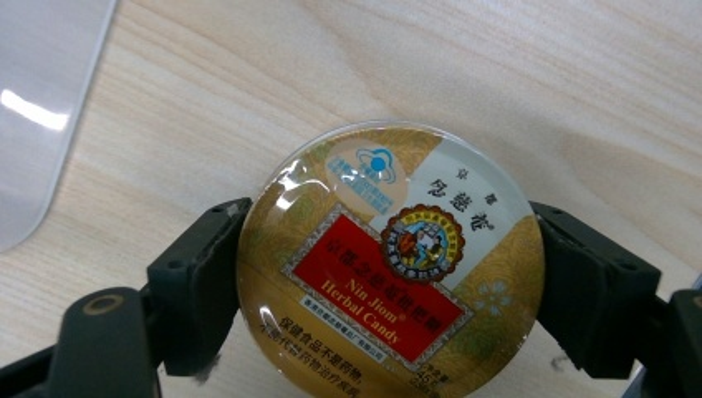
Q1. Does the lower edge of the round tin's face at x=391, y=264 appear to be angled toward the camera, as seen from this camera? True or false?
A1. false

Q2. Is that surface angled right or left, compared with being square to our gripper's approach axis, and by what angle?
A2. left by 2 degrees

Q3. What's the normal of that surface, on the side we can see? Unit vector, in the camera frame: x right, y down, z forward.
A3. x=-0.02, y=0.20, z=-0.98

